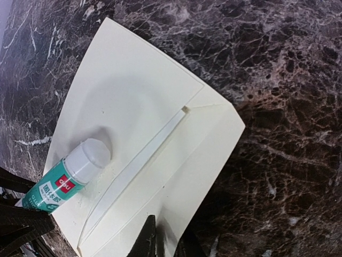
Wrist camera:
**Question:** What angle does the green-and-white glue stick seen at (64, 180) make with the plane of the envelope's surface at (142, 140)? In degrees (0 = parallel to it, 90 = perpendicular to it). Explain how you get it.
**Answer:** Ends: left (22, 214); right (106, 147)
Axis, right to left (right, down, forward): (-0.79, 0.59, -0.15)
Other normal: (-0.47, 0.04, -0.88)
Result: 32 deg

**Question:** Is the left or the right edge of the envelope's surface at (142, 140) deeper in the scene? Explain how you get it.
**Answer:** Normal (right, down, forward): (-0.47, 0.04, -0.88)
Result: the left edge

